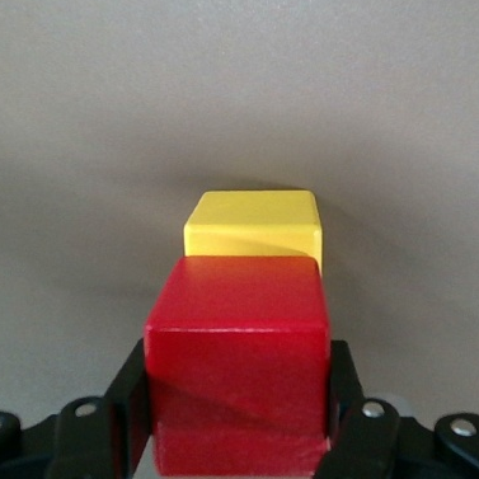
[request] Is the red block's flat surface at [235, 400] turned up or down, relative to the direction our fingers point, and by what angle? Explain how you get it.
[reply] Normal (right, down, forward): (-0.05, 0.26, -0.96)
Fingers: (0.07, -0.21, 0.98)
Result: 3° down
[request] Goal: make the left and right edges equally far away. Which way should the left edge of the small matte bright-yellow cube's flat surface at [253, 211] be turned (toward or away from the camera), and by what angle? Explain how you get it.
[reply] Normal (right, down, forward): (-0.04, -0.91, -0.40)
Result: turn it 4° toward the camera
